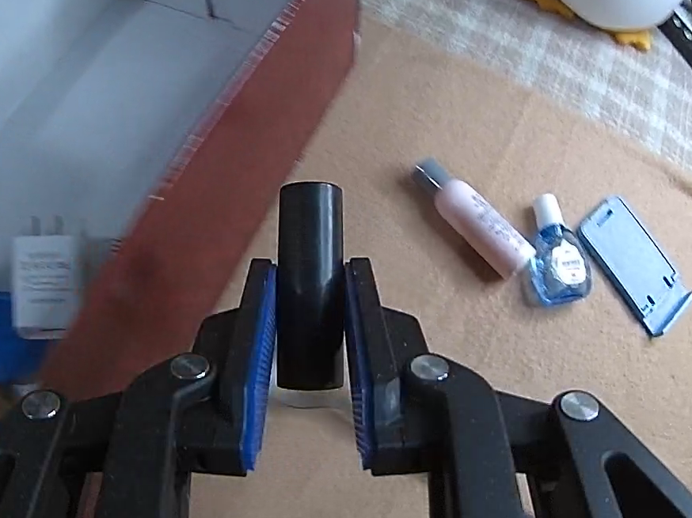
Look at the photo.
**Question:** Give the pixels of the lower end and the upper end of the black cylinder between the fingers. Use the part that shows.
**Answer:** (x=305, y=390) and (x=315, y=182)

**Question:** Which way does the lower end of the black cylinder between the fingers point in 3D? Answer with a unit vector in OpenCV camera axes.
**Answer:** x=-0.03, y=1.00, z=-0.06

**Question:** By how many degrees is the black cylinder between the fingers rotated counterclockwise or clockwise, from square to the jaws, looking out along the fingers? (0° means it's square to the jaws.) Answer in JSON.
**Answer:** {"direction": "clockwise", "degrees": 3}

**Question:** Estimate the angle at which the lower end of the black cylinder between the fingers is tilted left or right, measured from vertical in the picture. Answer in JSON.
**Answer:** {"direction": "left", "degrees": 3}

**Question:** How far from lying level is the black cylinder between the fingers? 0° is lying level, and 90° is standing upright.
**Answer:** 13°

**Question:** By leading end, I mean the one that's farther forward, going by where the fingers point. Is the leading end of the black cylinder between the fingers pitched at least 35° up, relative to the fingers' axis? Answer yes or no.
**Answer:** Yes

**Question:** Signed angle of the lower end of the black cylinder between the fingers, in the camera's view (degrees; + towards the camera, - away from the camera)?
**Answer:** 0

